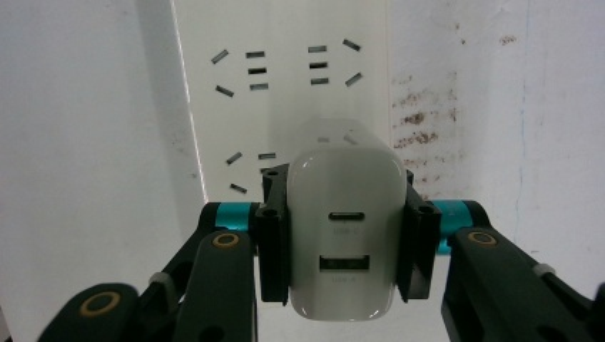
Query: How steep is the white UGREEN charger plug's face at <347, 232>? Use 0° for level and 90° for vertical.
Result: 3 degrees
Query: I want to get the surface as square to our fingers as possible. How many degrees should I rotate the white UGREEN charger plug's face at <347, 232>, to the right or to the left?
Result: 0 degrees
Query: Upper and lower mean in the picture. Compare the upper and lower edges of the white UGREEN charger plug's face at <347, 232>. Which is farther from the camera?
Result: lower
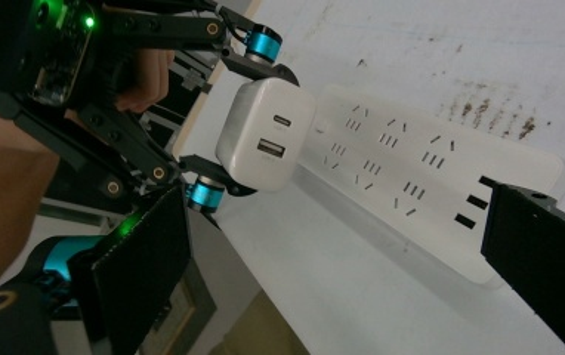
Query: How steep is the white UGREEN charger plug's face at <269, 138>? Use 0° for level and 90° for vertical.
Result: 70 degrees
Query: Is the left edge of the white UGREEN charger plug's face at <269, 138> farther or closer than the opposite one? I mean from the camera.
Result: closer
